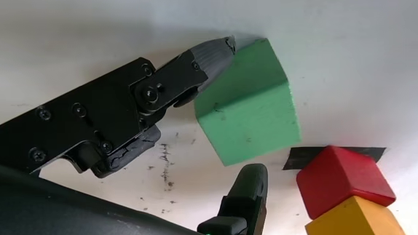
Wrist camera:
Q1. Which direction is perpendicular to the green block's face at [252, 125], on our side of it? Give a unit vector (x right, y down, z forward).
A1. x=0.13, y=0.60, z=-0.79

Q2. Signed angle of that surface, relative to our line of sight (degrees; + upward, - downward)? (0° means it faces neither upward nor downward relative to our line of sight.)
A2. -40

